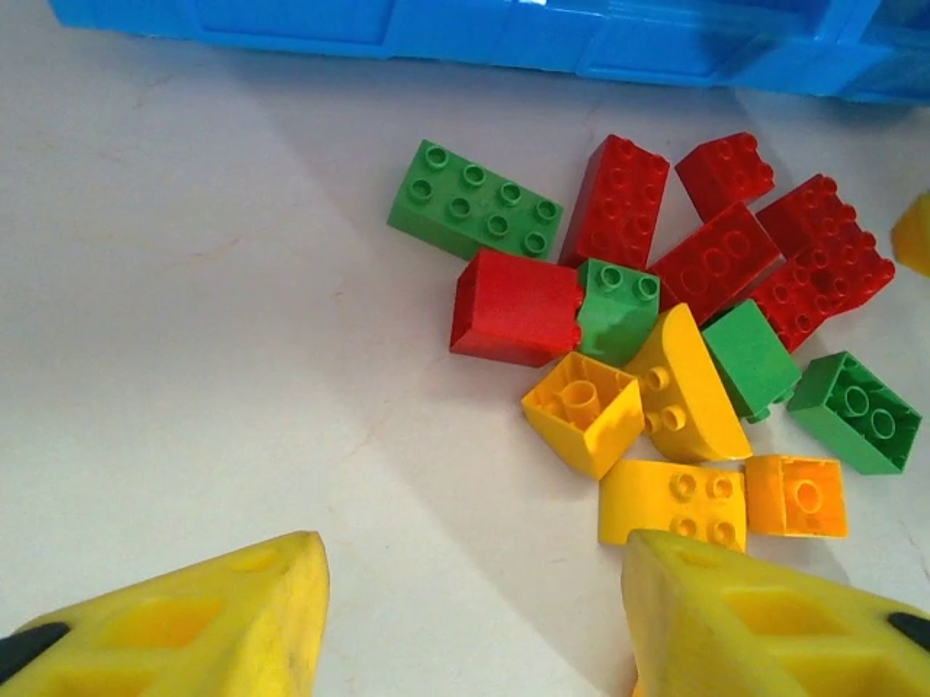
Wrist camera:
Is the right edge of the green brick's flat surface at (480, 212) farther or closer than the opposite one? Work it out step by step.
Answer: Normal (right, down, forward): [0.26, -0.23, -0.94]
Result: farther
